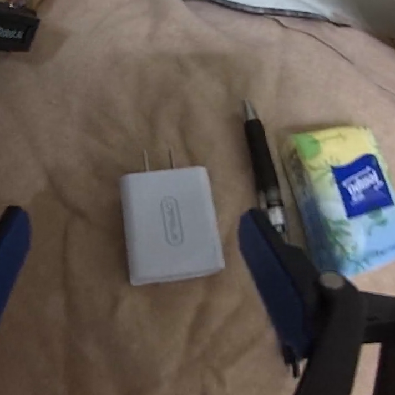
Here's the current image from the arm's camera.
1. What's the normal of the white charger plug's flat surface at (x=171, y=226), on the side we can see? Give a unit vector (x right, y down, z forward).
x=0.15, y=-0.33, z=-0.93
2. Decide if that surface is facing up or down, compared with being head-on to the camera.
Up
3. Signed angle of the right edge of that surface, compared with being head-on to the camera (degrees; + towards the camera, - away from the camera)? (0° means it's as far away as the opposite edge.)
-5
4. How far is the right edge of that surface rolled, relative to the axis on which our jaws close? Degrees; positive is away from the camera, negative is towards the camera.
-1
